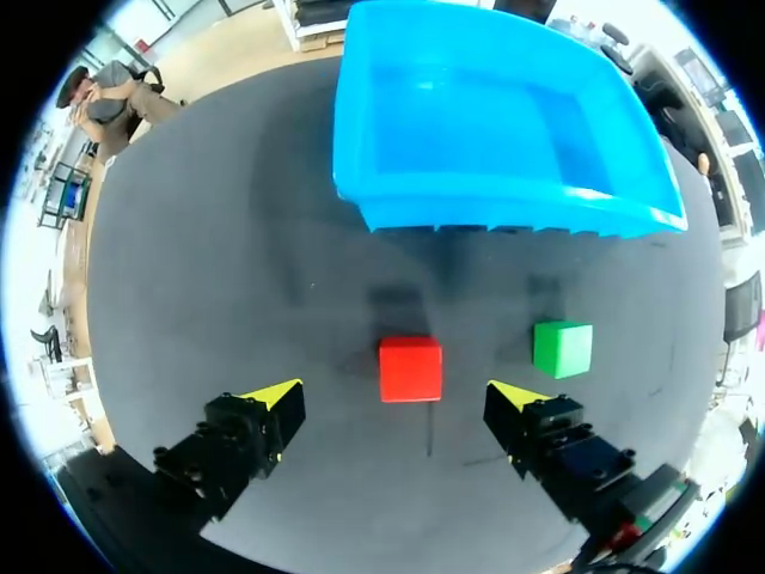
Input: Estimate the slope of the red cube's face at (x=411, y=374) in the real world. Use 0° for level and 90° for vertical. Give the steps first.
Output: Normal (right, down, forward): (-0.04, -0.07, -1.00)
Up: (-0.04, -0.06, -1.00)
Result: 1°
